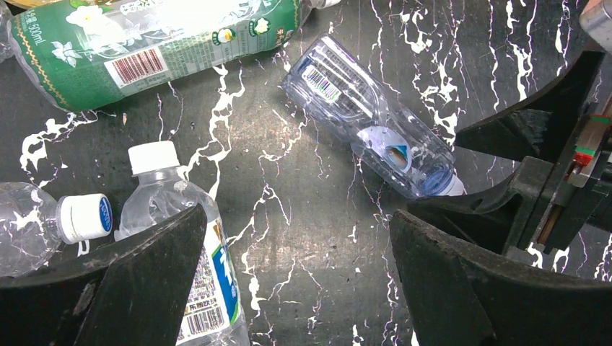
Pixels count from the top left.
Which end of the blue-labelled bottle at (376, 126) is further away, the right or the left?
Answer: Right
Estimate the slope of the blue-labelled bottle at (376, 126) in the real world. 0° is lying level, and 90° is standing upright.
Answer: 5°
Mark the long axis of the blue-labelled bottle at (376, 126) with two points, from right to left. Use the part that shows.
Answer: (454, 200) and (301, 56)
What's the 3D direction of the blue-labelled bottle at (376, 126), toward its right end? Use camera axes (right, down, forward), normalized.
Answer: (0.75, 0.60, 0.29)
